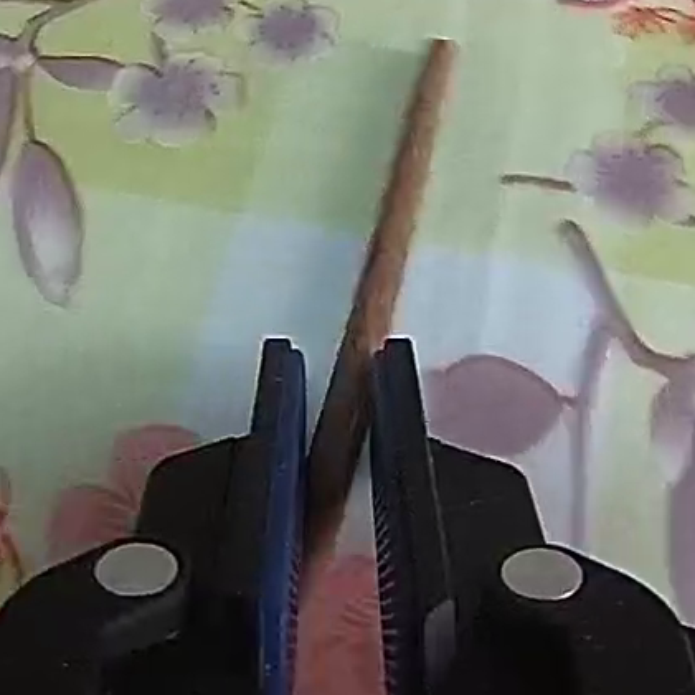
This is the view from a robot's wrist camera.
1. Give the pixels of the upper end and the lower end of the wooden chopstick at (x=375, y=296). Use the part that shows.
(x=442, y=38) and (x=304, y=552)
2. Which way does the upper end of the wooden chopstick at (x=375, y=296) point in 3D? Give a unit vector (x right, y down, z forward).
x=0.24, y=-0.86, z=0.45
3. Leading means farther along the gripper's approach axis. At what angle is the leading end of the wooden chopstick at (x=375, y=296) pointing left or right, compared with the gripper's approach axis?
Right by 17°
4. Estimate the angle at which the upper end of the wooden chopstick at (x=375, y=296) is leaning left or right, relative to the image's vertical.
Right by 15°
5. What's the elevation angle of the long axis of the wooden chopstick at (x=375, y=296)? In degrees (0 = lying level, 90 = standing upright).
1°
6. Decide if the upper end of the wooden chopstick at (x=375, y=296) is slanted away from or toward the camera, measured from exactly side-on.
Away
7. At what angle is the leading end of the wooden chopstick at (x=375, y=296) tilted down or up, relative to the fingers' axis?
Up by 36°
